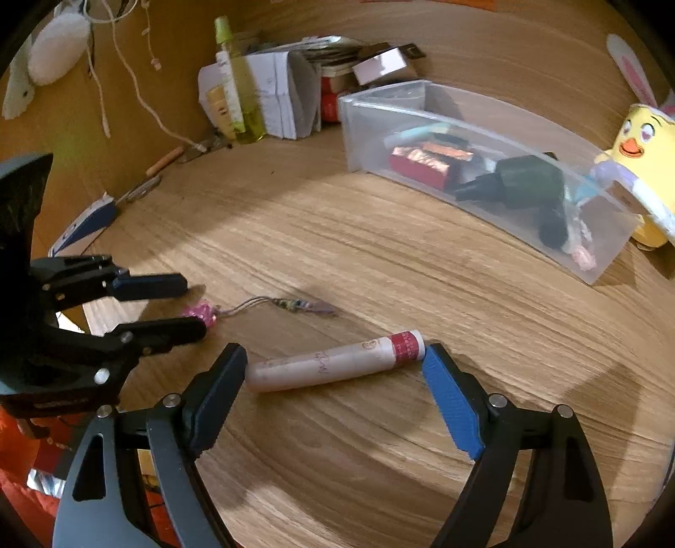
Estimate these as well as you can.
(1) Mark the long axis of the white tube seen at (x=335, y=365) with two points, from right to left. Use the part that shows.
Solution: (x=423, y=341) and (x=246, y=382)
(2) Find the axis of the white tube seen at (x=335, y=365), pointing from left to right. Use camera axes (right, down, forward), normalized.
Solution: (0.97, -0.23, 0.05)
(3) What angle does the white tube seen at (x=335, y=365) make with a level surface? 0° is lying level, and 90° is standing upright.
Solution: 1°
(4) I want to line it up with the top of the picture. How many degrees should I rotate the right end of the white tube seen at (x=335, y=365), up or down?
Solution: turn it down by 13°
